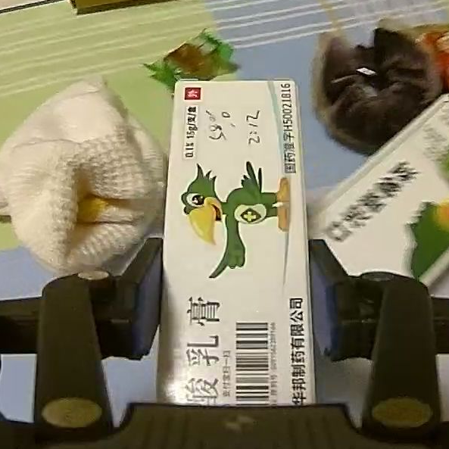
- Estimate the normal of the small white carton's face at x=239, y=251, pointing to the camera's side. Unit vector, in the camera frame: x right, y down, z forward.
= (-0.01, -0.39, -0.92)
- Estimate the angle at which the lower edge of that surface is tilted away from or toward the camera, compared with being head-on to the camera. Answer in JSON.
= {"direction": "toward", "degrees": 20}
